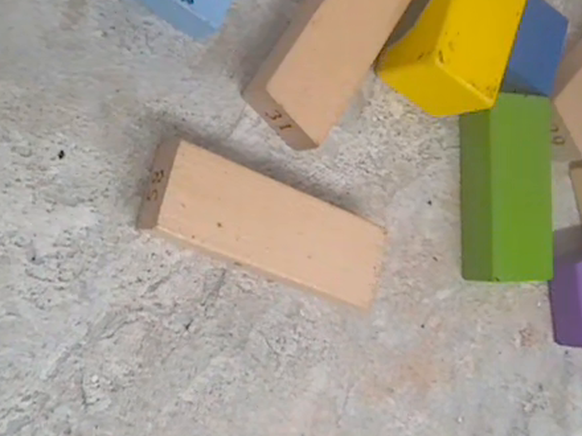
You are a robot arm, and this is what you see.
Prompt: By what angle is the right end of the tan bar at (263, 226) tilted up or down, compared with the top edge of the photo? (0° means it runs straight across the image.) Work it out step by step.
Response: Ends: right (380, 278); left (147, 174)
Result: 24 degrees down.

